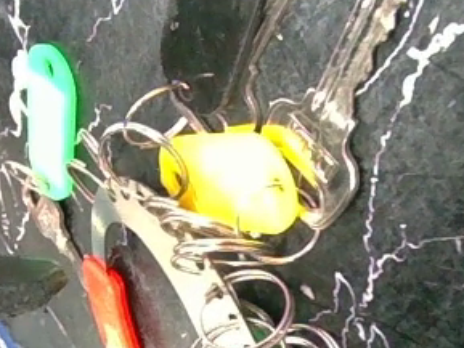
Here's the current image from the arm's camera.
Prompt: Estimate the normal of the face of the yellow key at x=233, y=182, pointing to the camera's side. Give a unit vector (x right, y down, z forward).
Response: [-0.74, 0.23, -0.64]

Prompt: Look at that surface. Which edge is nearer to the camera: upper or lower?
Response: the upper edge

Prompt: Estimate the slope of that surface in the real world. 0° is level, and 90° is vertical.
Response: 5°

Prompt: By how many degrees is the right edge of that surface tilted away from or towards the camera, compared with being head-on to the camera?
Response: 49° towards the camera

